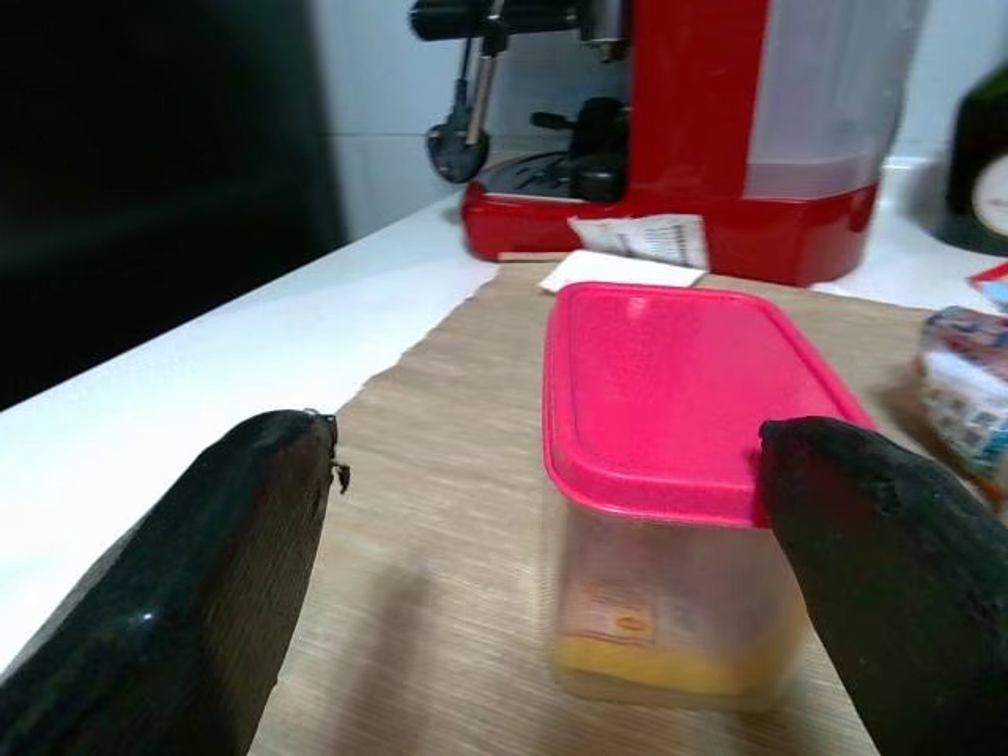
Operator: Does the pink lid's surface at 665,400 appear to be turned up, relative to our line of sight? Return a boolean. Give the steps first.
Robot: Normal (right, down, forward): (-0.01, -0.87, -0.49)
Result: true
